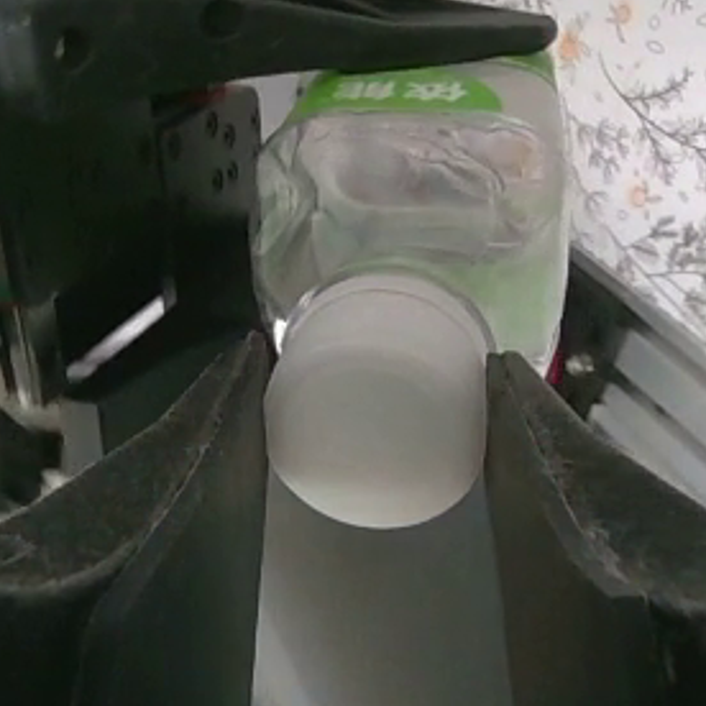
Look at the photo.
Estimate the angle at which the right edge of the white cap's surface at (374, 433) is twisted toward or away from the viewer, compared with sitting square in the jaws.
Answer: 1° toward
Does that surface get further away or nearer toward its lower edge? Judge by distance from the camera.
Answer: Further away
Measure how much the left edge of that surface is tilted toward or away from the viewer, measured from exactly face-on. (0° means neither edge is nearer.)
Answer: 3° away
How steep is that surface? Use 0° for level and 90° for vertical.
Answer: 60°
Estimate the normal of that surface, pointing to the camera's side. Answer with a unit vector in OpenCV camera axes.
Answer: (-0.07, 0.41, -0.91)
